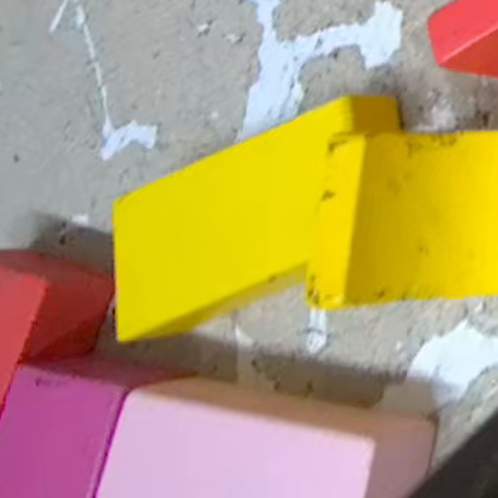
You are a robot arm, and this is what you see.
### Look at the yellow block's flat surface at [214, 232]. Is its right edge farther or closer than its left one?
Closer

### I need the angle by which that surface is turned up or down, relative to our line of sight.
Up by 1 degree

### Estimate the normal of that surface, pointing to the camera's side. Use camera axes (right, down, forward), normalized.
[-0.73, 0.00, -0.68]

